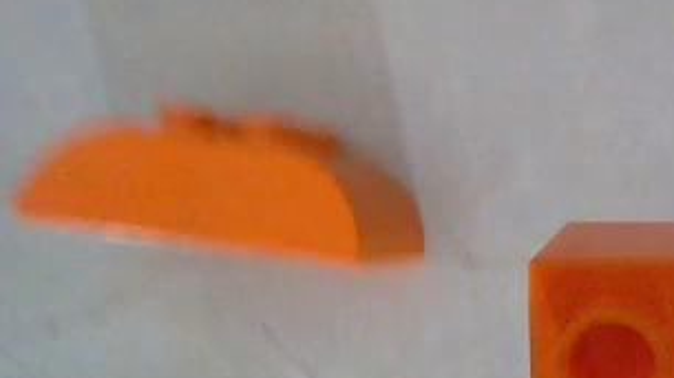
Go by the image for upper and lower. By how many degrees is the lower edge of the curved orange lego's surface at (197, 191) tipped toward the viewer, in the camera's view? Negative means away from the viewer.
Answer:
1
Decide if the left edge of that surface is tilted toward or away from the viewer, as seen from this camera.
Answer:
away from the viewer
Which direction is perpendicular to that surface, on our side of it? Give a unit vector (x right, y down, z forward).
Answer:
[-0.43, -0.02, -0.90]
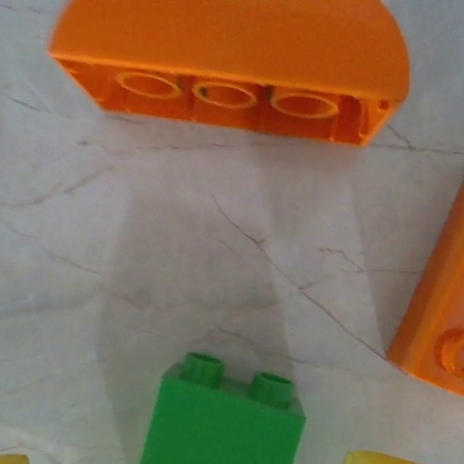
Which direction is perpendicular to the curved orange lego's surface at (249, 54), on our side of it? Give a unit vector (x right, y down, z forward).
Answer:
[-0.05, -0.07, -1.00]
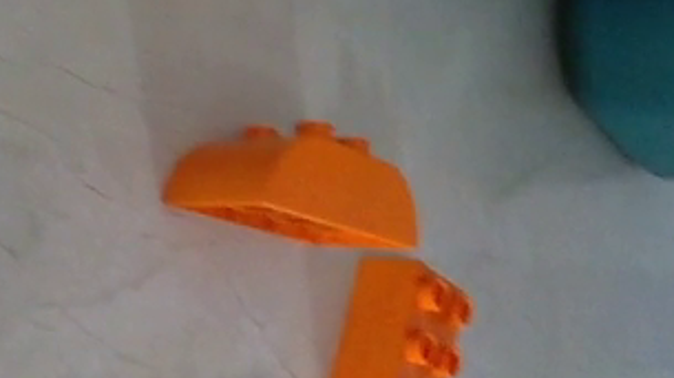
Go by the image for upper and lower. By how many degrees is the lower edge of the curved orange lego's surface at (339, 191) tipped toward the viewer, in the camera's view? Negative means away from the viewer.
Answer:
-2
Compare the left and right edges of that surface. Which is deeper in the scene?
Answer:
the right edge
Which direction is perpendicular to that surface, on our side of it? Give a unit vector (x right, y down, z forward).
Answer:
[0.82, 0.02, -0.57]
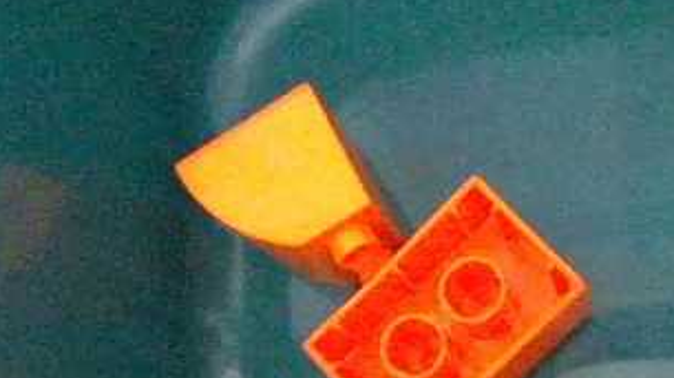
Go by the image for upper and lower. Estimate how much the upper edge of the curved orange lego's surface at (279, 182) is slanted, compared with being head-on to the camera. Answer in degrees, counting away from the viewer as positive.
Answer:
23
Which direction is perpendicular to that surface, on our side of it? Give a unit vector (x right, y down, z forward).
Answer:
[-0.31, -0.36, -0.88]
